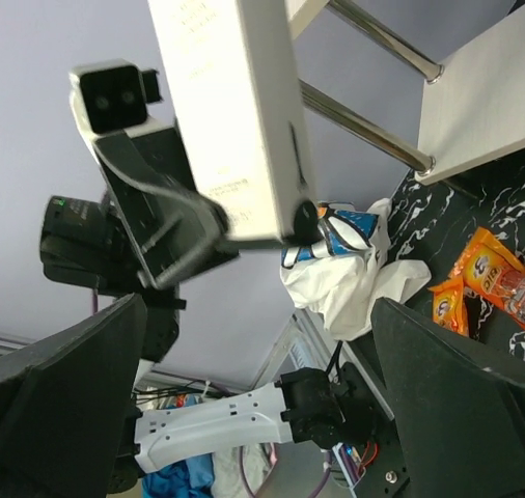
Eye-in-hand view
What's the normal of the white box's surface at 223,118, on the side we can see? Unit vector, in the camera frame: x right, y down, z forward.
x=-0.71, y=0.31, z=-0.63
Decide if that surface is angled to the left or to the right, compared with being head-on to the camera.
to the left
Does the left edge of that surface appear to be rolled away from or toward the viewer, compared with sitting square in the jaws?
away from the viewer
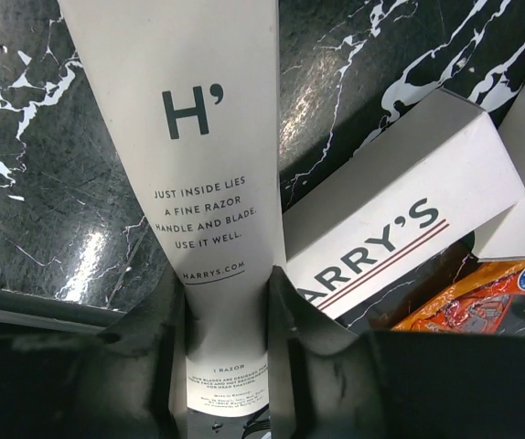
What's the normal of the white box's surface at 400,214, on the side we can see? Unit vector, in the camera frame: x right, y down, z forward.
x=0.18, y=0.56, z=-0.81
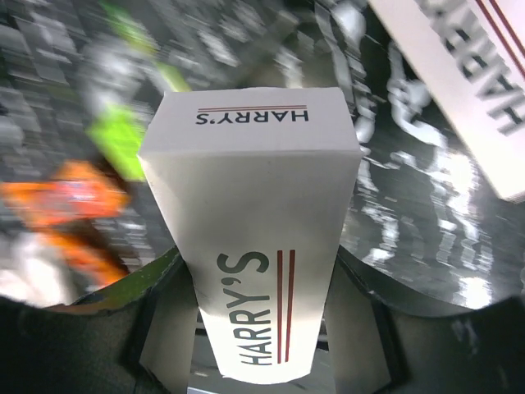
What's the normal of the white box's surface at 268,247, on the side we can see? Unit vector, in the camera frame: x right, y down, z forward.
x=-0.04, y=0.67, z=-0.74
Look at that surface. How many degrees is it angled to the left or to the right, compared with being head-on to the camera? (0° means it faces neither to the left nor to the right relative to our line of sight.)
2 degrees to the left
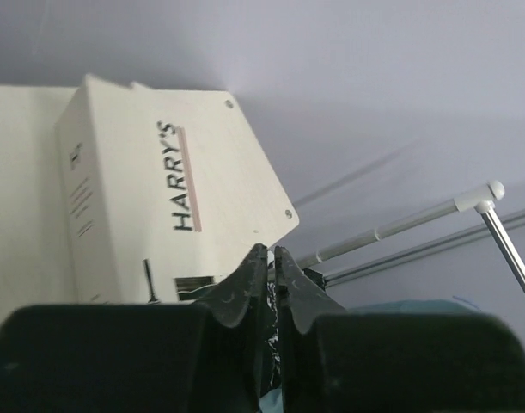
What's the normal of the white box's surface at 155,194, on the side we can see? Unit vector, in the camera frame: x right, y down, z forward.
x=0.72, y=-0.40, z=-0.57
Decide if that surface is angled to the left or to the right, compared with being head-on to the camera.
to the right
